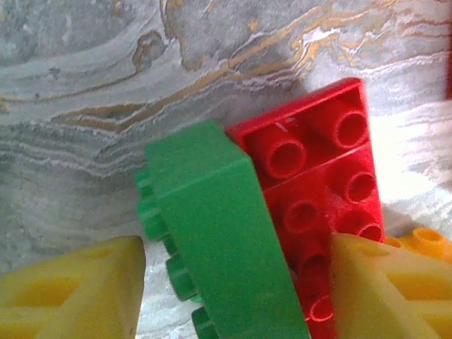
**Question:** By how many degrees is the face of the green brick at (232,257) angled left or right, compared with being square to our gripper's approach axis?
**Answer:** 15° right

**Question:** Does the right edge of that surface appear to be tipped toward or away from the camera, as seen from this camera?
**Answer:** Away

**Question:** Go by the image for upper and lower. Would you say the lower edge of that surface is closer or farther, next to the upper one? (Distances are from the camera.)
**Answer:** Farther

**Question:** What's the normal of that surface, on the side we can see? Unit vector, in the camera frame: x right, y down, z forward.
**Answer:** x=0.23, y=0.36, z=-0.90

